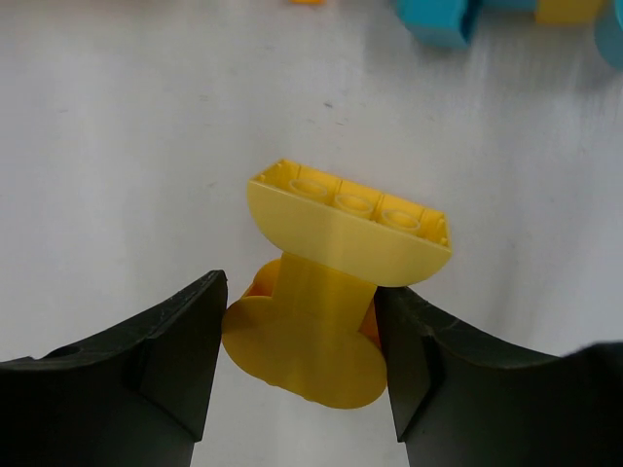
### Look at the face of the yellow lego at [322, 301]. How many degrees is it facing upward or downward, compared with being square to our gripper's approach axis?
up by 25 degrees

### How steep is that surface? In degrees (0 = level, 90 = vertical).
8 degrees

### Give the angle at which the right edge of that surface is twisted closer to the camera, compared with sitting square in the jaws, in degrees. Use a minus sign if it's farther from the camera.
14

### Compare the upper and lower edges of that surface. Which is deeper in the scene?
lower

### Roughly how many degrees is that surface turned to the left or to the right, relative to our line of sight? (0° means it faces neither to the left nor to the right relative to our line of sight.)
left by 16 degrees

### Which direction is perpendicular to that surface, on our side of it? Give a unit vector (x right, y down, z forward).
x=-0.26, y=0.41, z=-0.88

